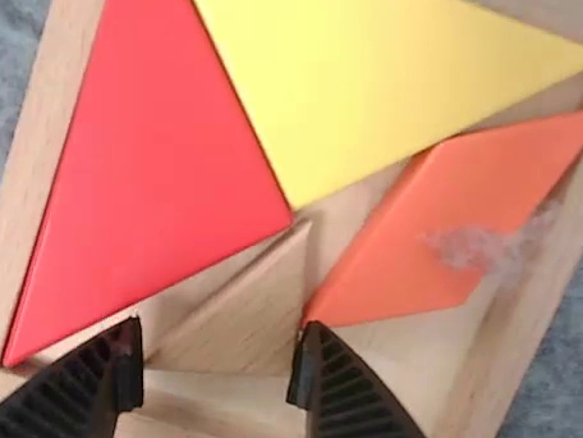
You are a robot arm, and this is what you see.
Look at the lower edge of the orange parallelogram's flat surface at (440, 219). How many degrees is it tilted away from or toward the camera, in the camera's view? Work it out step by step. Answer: Normal (right, down, forward): (0.20, 0.23, -0.95)
Result: away from the camera by 15°
